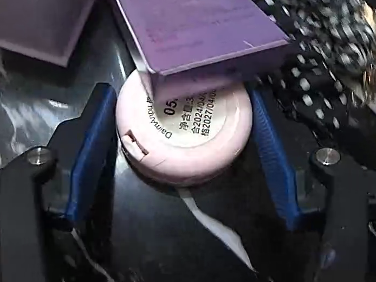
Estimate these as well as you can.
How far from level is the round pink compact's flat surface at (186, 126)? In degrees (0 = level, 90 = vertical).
4°

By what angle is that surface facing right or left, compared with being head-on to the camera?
7° right

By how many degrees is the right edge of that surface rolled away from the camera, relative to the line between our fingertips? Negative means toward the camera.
5

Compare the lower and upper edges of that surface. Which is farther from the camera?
Upper

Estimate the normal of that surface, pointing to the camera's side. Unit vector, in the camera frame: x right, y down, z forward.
(0.12, -0.20, -0.97)

